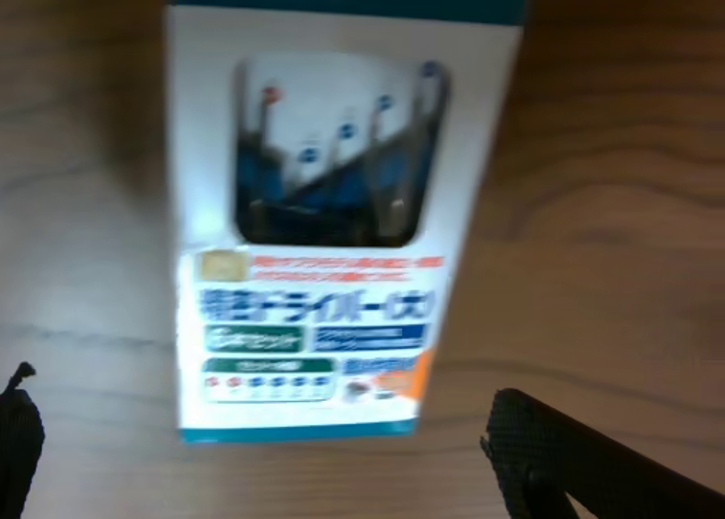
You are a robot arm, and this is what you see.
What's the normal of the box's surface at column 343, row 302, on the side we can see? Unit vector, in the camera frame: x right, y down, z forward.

[0.27, 0.43, -0.86]

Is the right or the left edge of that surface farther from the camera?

the right edge

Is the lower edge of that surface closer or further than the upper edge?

further

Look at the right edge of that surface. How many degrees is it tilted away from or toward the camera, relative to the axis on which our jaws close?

away from the camera by 5 degrees

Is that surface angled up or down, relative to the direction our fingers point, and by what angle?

down by 1 degree

